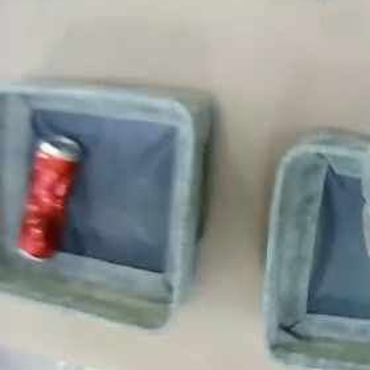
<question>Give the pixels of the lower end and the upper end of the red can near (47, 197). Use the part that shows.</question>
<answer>(36, 259) and (63, 136)</answer>
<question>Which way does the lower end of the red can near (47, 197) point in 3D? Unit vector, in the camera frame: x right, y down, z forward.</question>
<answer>x=-0.34, y=0.88, z=0.34</answer>
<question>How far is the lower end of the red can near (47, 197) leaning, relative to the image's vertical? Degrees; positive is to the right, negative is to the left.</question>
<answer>-12</answer>
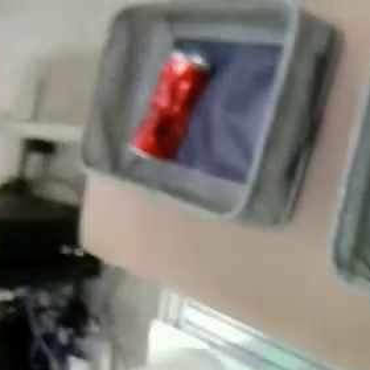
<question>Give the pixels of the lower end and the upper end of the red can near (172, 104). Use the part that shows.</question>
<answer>(151, 156) and (194, 52)</answer>
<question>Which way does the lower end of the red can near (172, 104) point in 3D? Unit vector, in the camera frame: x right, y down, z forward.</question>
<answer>x=-0.33, y=0.89, z=0.32</answer>
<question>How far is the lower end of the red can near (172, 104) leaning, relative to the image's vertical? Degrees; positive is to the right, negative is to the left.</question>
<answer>-22</answer>
